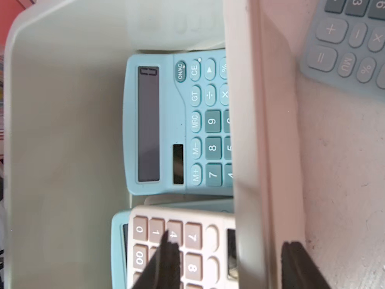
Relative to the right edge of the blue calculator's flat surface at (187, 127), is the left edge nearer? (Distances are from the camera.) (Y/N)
N
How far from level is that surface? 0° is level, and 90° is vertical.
16 degrees
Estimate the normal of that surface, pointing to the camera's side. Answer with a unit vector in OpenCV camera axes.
[-0.39, 0.08, -0.92]
